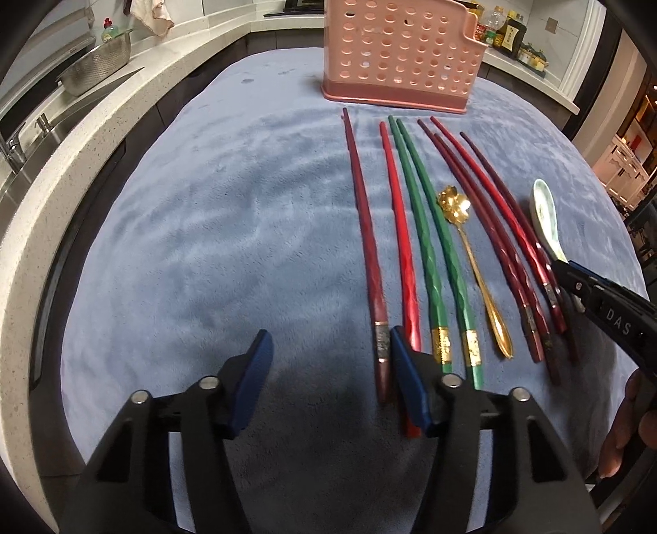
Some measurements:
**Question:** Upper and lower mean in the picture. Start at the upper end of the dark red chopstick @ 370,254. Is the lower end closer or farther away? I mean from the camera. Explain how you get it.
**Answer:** Ends: lower 386,402; upper 344,108
Axis, upper to lower (right, down, forward): [0.05, 0.90, -0.44]
Result: closer

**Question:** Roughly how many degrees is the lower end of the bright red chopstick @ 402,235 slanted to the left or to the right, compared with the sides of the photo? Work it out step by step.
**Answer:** Ends: lower 413,352; upper 381,121
Result: to the right by 8°

